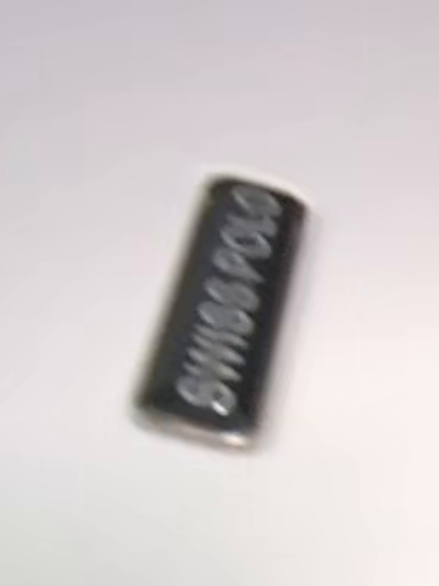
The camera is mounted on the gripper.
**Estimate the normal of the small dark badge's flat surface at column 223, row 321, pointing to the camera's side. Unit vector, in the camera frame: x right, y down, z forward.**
[0.03, -0.84, -0.54]

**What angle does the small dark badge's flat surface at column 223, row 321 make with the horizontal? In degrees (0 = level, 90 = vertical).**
3°

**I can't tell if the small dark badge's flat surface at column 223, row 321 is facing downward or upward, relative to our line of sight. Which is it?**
up

